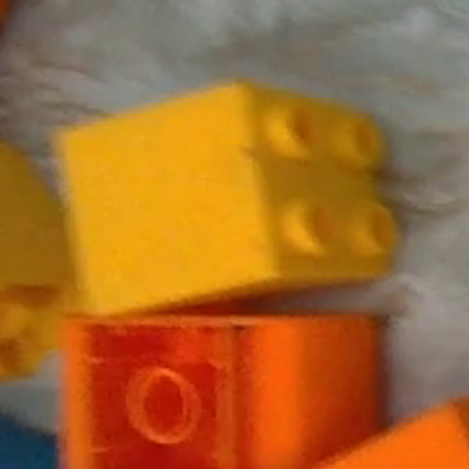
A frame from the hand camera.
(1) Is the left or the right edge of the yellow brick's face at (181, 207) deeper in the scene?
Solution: Left.
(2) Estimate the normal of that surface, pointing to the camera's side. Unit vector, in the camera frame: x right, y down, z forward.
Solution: (-0.66, -0.01, -0.75)
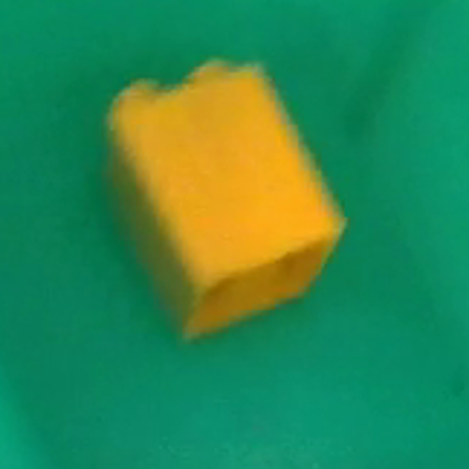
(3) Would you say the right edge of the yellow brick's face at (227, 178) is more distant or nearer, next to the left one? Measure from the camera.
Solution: More distant.
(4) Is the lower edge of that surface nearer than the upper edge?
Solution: Yes.
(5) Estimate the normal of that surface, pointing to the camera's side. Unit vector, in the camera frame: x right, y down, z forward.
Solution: (0.14, -0.40, -0.91)
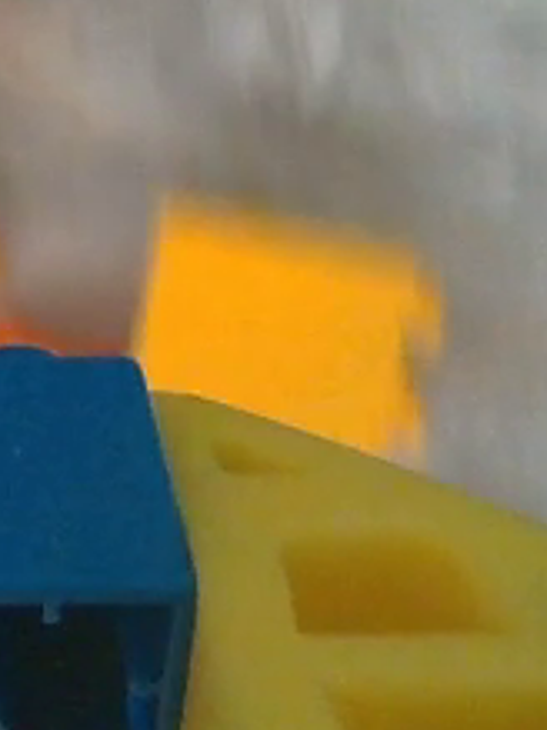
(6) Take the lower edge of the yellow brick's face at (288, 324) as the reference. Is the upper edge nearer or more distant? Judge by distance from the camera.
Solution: Nearer.
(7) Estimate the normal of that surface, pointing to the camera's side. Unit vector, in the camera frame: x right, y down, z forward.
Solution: (0.02, 0.21, -0.98)
